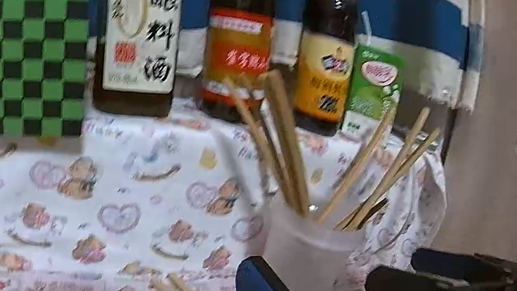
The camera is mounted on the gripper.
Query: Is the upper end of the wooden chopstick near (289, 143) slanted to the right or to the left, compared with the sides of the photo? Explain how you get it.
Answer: Ends: upper (269, 71); lower (304, 216)
Result: left
